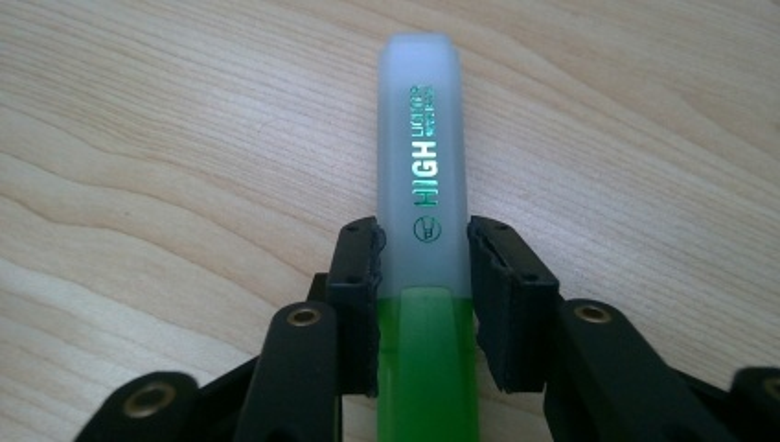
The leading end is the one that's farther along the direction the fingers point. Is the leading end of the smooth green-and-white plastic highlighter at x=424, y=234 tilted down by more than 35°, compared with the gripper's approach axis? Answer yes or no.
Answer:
no
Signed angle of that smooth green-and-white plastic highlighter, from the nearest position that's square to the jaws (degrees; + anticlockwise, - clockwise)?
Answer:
1
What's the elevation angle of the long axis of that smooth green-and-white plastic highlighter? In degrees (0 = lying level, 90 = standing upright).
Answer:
1°
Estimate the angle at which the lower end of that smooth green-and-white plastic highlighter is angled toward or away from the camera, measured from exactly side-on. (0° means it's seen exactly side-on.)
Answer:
toward by 20°
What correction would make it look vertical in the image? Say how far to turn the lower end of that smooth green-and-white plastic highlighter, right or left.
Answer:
turn it left by 2°
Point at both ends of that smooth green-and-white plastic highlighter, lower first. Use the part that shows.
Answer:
x=433, y=441 and x=416, y=34
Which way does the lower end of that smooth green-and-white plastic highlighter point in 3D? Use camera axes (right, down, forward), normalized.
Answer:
x=0.01, y=0.95, z=-0.31
